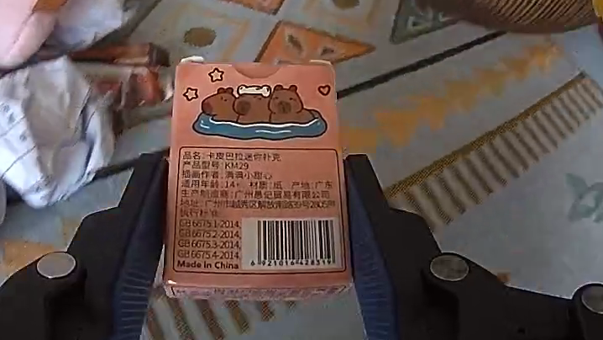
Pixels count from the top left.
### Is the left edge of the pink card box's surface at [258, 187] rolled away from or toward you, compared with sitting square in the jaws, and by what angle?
3° toward

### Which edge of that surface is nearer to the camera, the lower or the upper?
Lower

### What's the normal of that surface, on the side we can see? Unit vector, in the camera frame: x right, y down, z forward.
(0.15, -0.34, -0.93)

